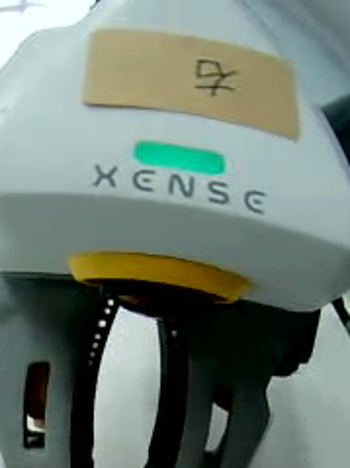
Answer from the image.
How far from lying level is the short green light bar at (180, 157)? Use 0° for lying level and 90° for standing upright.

1°.

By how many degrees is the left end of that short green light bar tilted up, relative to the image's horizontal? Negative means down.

9

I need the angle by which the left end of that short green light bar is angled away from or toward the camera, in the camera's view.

Toward the camera by 3°.

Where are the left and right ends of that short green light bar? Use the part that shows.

(135, 151) and (225, 166)

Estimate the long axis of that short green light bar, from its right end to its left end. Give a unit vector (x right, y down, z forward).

(-0.99, -0.15, -0.06)

